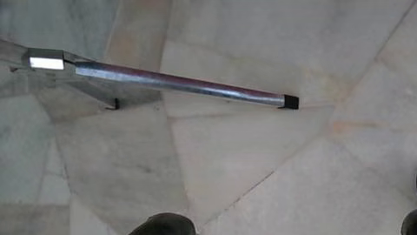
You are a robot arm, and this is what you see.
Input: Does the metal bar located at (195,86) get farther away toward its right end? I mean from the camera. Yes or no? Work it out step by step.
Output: Ends: right (298,103); left (74,67)
Axis, left to right (right, down, forward): [0.88, 0.07, 0.47]
Result: yes
